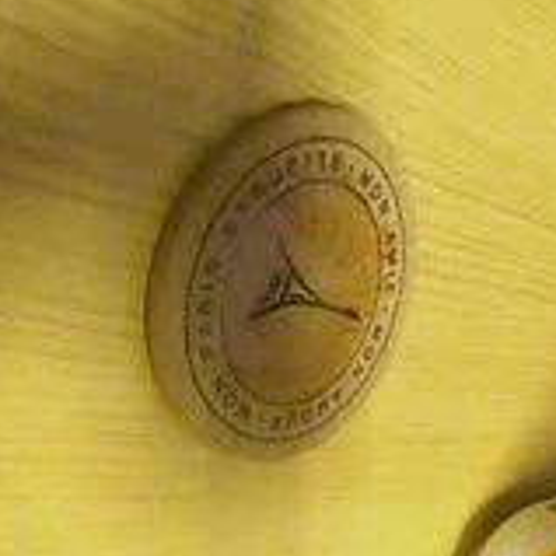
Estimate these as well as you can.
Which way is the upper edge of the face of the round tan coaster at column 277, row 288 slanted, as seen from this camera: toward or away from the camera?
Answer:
Toward the camera
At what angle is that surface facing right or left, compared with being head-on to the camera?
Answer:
49 degrees right
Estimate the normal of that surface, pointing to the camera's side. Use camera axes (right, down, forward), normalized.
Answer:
x=0.74, y=0.17, z=-0.65
